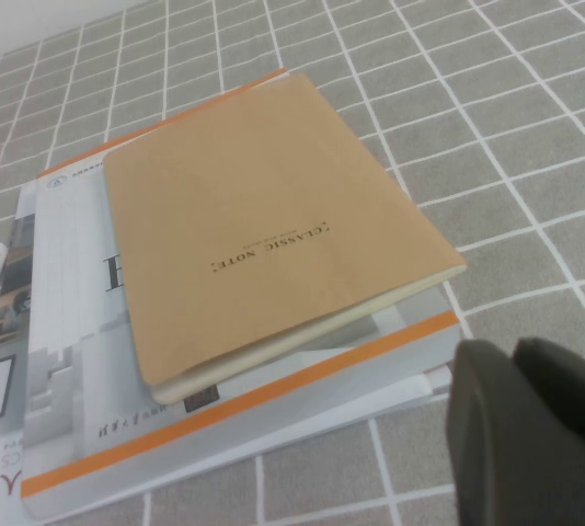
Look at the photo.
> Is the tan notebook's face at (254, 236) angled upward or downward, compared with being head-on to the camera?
Up
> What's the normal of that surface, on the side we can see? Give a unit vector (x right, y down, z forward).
x=-0.28, y=-0.72, z=-0.63
